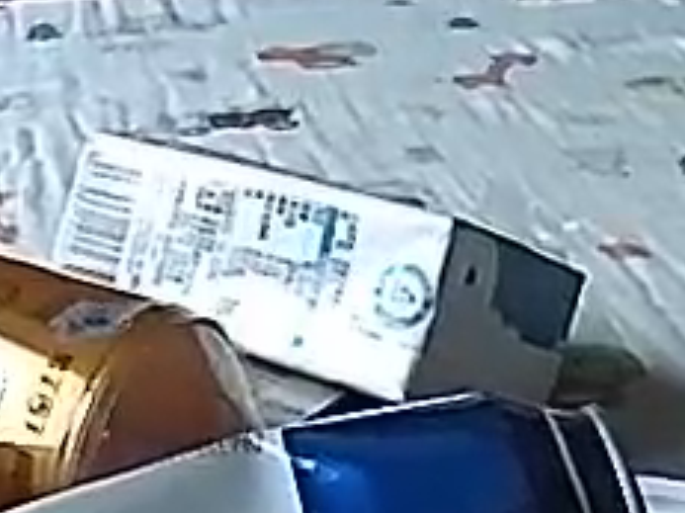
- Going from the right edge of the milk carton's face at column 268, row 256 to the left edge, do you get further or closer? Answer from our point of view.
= Further.
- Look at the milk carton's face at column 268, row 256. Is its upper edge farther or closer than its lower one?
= Farther.
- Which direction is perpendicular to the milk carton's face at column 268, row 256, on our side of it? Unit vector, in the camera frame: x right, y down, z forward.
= (-0.52, -0.16, -0.84)
